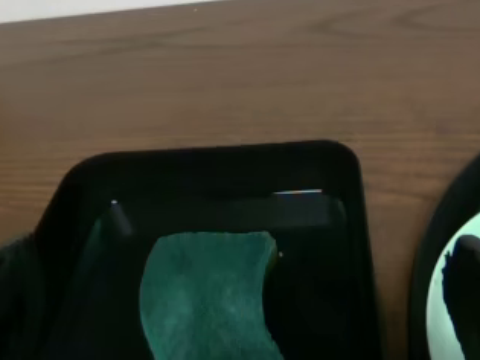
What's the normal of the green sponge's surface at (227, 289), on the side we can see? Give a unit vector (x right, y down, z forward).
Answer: x=-0.06, y=-0.63, z=-0.77
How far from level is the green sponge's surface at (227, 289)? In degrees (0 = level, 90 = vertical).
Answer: 10 deg.
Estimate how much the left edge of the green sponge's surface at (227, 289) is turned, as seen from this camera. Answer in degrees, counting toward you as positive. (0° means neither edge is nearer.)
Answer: -5
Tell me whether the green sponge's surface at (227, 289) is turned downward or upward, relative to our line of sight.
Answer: Upward.
